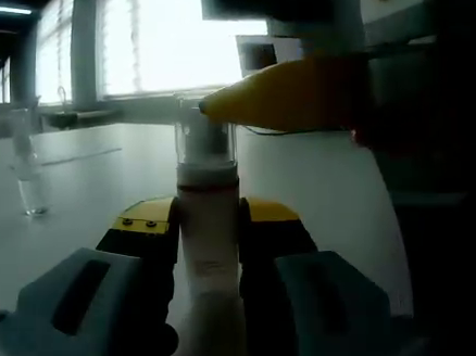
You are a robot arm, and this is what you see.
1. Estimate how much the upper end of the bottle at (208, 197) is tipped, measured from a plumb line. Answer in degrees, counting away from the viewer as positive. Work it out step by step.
Ends: upper (202, 95); lower (212, 297)
Axis, lower to upper (right, down, forward): [-0.05, -0.97, -0.23]
Up: [-0.04, -0.93, -0.36]
Result: 8
